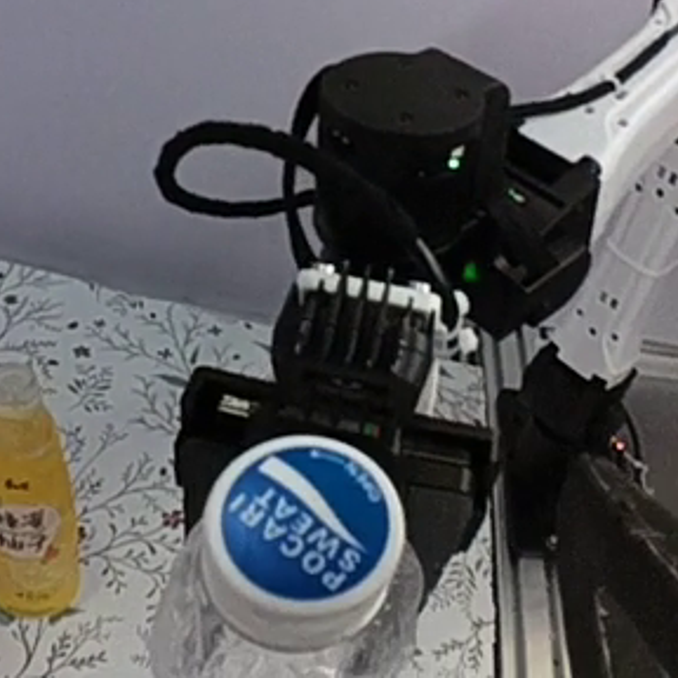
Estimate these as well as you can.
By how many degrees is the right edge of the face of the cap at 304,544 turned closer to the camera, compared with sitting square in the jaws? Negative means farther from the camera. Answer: -4
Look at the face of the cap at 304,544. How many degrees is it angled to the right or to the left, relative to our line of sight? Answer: 6 deg right
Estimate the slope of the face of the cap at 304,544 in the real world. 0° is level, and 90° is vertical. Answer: 28 deg
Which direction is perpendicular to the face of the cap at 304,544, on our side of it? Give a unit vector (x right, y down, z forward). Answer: (0.14, -0.36, -0.92)
